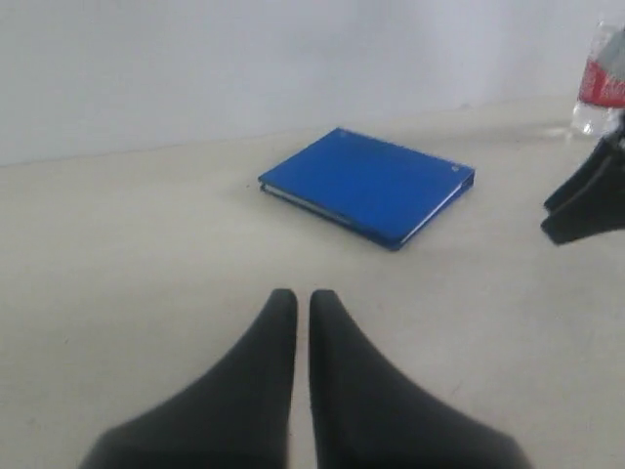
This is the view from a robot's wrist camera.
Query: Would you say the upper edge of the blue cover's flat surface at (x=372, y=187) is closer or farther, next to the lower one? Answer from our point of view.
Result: Farther
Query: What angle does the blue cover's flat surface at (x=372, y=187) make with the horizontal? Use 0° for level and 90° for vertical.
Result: 2°
